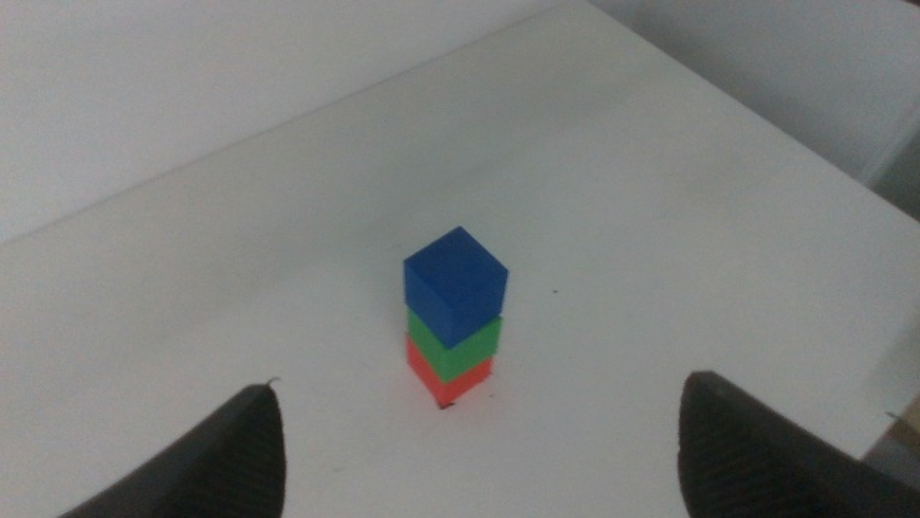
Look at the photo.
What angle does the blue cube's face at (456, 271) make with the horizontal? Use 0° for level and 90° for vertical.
6 degrees

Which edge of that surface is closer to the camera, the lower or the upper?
Lower

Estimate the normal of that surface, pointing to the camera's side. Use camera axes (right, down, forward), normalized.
[0.03, -0.50, -0.86]

